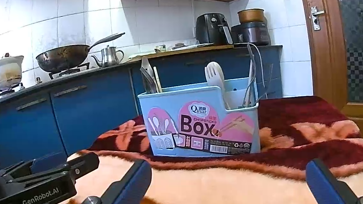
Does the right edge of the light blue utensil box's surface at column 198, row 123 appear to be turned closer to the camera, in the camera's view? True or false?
True.

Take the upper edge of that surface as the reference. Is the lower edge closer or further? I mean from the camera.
Further.

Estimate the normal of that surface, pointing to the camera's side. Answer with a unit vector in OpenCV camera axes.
[-0.36, 0.23, -0.90]

